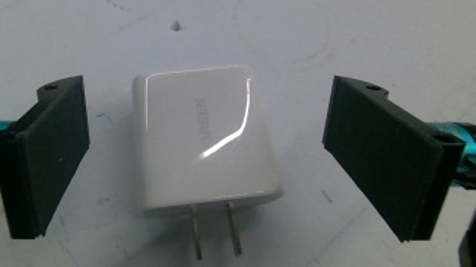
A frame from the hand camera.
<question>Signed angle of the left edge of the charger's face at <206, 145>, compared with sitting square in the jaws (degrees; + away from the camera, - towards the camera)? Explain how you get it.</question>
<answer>Normal (right, down, forward): (0.17, -0.35, -0.92)
Line between the fingertips: (0.98, -0.01, 0.18)
Result: 0</answer>
